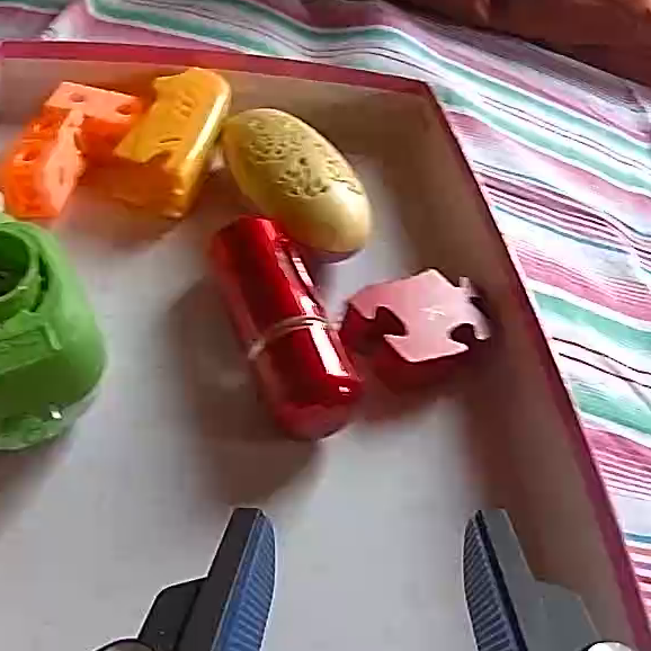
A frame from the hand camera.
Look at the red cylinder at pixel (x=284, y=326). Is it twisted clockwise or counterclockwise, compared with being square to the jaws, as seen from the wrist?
counterclockwise
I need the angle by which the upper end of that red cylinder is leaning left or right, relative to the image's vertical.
left by 22°
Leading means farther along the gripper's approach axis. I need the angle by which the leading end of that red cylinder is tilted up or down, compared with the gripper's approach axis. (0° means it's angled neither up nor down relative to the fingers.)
up by 41°
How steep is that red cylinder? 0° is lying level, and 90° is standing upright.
2°
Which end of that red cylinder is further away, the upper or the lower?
upper
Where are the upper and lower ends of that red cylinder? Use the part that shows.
(x=241, y=217) and (x=328, y=435)
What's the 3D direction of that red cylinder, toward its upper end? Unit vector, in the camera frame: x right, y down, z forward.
x=-0.34, y=-0.77, z=0.54
